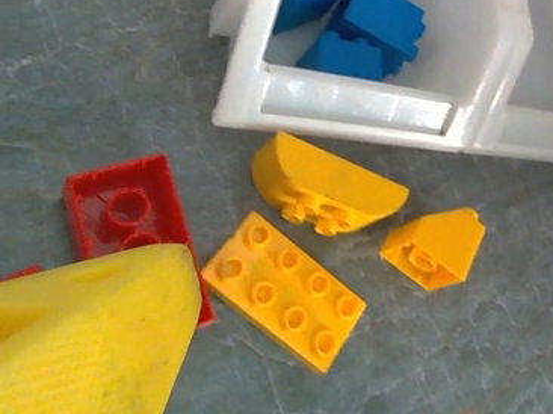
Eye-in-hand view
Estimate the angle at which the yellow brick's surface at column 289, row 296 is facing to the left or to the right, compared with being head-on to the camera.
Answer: To the right by 20°.
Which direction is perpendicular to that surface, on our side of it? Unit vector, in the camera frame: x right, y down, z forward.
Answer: [0.32, -0.21, -0.92]
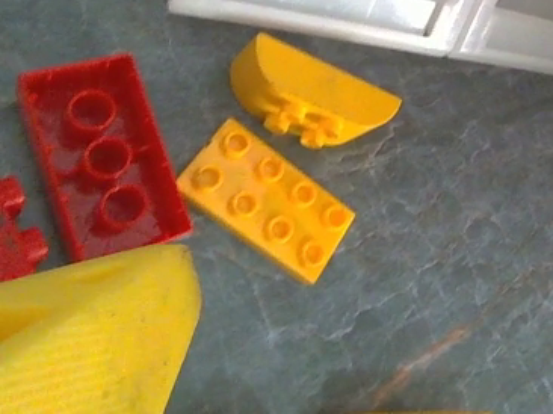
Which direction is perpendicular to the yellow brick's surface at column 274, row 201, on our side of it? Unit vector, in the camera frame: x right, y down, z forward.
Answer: [0.34, -0.11, -0.93]
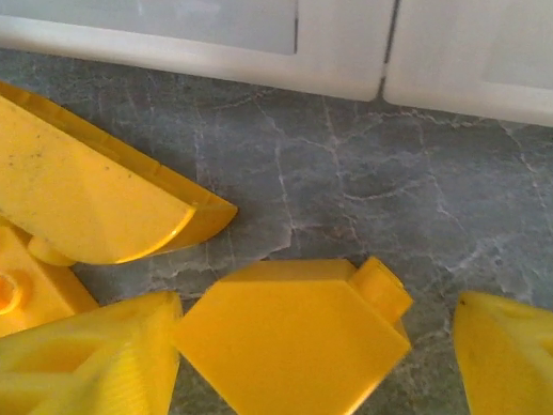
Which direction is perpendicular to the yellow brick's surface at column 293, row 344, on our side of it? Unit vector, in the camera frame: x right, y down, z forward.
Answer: [-0.19, 0.01, -0.98]
